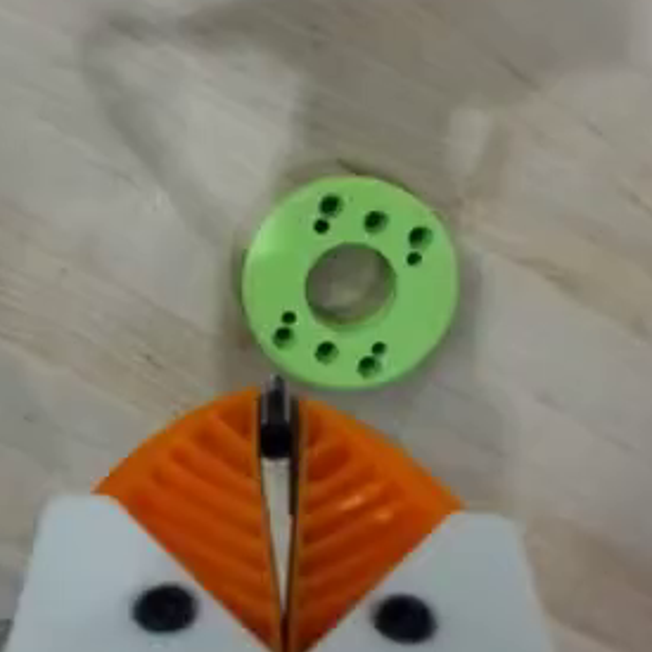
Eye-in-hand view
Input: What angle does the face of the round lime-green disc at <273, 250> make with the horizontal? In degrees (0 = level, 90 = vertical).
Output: 1°.
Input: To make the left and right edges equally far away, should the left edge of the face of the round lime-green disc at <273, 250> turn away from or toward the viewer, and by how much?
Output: Turn it 1° away from the viewer.
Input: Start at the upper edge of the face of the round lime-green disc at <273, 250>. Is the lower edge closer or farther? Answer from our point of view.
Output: Farther.
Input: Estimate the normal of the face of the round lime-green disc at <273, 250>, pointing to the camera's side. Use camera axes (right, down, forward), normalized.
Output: [0.07, 0.24, -0.97]
